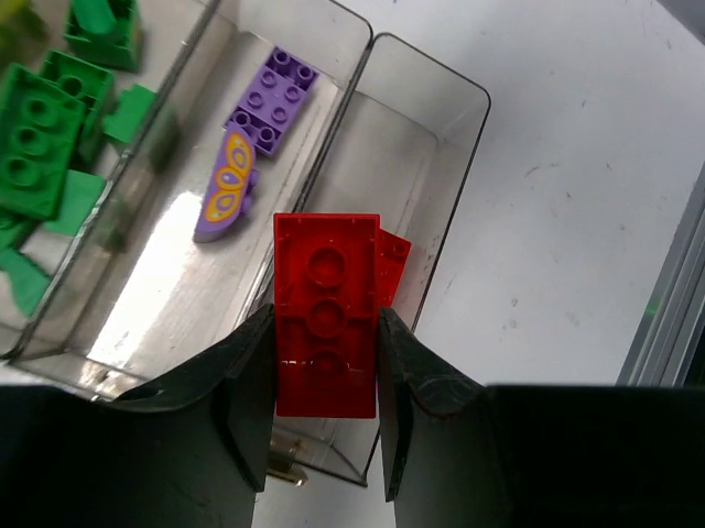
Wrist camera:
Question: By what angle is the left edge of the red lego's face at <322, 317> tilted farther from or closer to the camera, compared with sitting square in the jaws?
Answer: 2 degrees closer

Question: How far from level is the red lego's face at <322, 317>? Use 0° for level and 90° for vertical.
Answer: 19 degrees

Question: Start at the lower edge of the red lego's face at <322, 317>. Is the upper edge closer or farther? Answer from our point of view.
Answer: closer

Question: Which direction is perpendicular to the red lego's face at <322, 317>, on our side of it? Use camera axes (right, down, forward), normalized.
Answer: [0.04, 0.07, -1.00]

